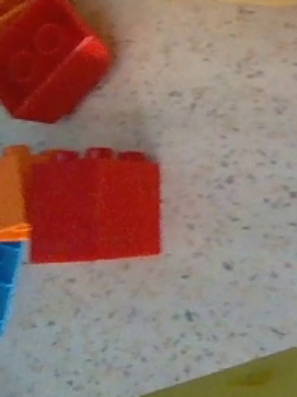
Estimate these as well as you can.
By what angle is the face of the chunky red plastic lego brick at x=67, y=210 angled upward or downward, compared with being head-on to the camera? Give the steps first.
Normal (right, down, forward): x=-0.65, y=-0.04, z=-0.76
Result: 2° upward
